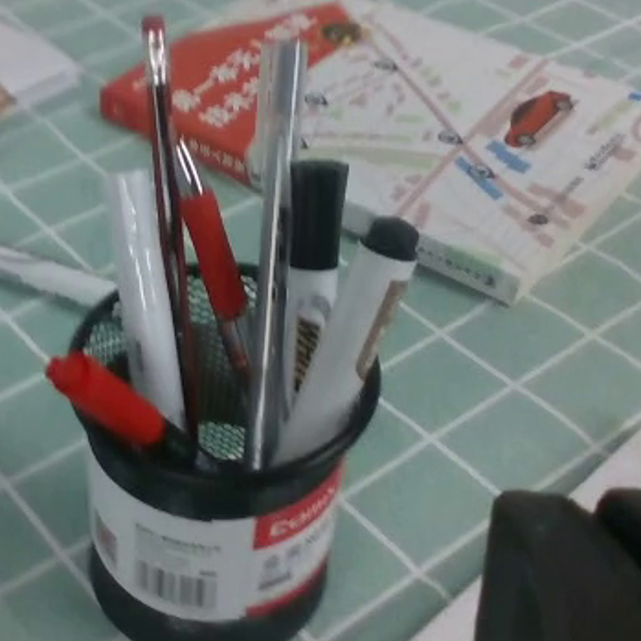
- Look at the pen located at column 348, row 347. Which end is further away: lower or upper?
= the lower end
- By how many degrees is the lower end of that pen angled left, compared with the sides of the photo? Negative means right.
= 24
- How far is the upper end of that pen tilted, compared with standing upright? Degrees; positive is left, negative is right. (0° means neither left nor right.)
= -11
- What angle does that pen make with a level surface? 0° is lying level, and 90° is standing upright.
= 75°
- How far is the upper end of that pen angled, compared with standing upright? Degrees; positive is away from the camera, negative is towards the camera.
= 11
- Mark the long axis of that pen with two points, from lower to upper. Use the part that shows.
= column 293, row 469 and column 405, row 221
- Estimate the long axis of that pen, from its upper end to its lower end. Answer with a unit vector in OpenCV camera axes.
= (-0.32, 0.78, 0.53)
